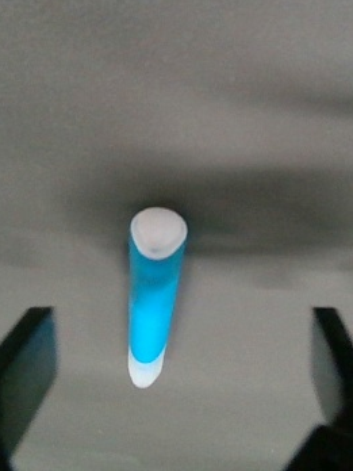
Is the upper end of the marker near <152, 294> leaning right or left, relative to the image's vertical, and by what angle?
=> 5° right
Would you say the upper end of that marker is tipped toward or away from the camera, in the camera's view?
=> toward the camera
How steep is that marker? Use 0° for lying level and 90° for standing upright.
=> 2°
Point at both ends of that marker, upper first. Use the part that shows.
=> <160, 207> and <144, 388>
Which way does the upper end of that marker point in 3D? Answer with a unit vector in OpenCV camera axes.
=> [0.07, -0.52, -0.85]
